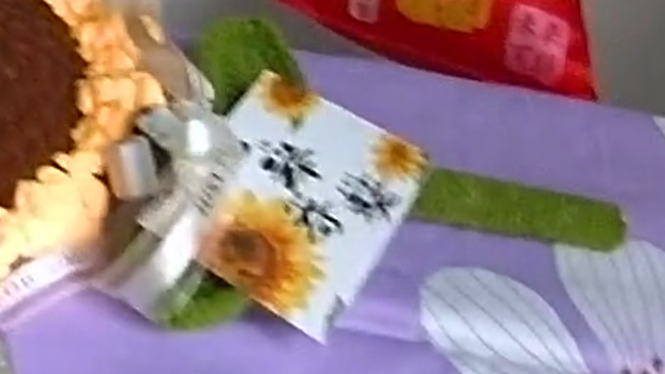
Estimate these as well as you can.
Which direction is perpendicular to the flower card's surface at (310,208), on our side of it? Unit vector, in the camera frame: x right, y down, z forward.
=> [0.22, -0.60, -0.77]
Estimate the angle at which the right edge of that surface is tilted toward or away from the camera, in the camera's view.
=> away from the camera by 14°
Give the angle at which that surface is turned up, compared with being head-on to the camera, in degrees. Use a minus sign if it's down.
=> 36
